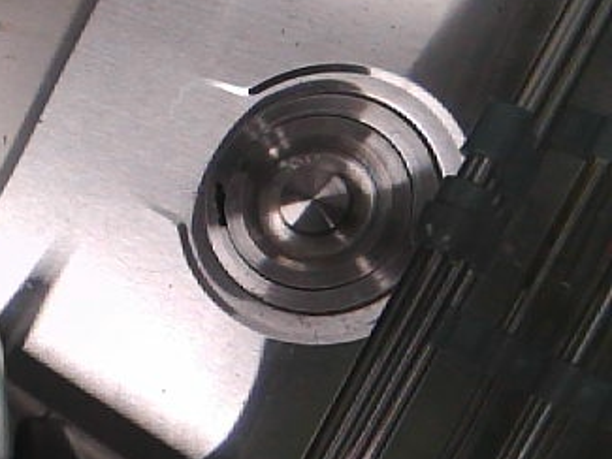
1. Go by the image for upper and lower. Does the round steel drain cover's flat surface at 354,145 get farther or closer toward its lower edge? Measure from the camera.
Closer
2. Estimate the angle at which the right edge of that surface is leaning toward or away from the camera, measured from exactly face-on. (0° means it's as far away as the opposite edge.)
8° toward the camera
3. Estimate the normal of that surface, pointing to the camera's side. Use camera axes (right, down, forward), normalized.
x=-0.17, y=-0.17, z=-0.97
